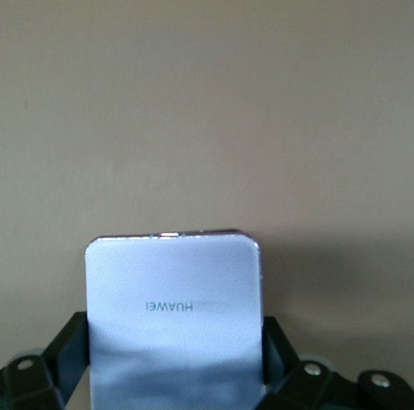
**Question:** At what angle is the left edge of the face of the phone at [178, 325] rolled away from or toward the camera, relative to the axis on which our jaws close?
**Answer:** away by 5°

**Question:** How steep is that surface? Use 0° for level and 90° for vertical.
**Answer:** 2°

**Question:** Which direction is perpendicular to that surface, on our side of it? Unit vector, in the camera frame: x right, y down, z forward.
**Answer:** x=-0.06, y=-0.02, z=-1.00

